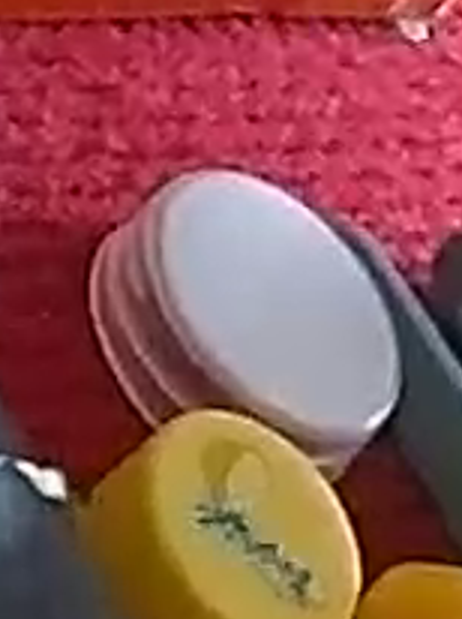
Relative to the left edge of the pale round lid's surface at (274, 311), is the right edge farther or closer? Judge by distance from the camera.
Farther.

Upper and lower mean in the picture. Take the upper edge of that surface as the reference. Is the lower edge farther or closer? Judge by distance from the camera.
Closer.

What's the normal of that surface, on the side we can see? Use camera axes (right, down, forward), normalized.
(0.58, -0.56, -0.59)

